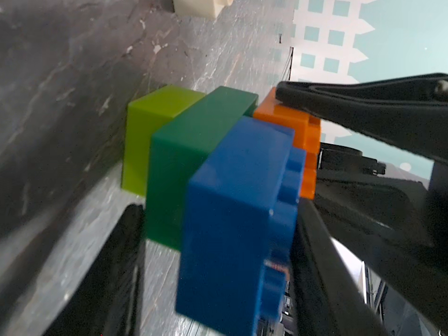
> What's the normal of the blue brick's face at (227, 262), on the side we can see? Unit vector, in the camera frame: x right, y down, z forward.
x=-0.22, y=0.44, z=-0.87
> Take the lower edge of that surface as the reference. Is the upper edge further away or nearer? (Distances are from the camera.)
Nearer
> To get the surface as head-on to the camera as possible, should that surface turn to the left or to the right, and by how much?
Turn it 16° right
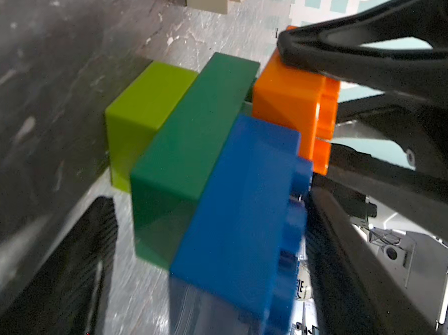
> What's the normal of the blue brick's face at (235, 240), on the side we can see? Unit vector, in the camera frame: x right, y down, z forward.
x=0.14, y=-0.63, z=-0.76
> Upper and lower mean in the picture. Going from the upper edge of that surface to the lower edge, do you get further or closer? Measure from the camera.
Closer
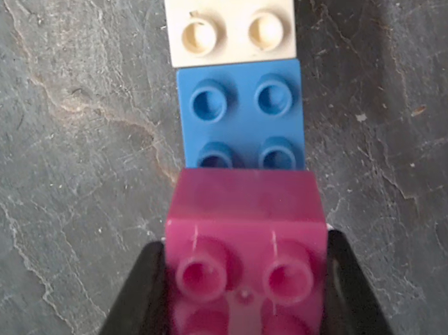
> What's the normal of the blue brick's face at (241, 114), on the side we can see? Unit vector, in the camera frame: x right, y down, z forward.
x=-0.02, y=0.41, z=-0.91
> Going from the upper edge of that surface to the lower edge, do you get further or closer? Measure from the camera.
Further
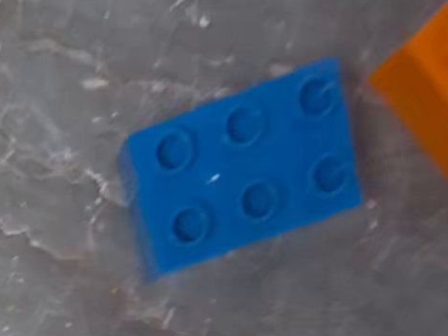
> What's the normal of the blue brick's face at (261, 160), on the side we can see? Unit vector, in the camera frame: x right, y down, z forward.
x=0.30, y=-0.17, z=-0.94
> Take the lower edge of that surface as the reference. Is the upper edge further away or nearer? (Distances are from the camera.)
Further away
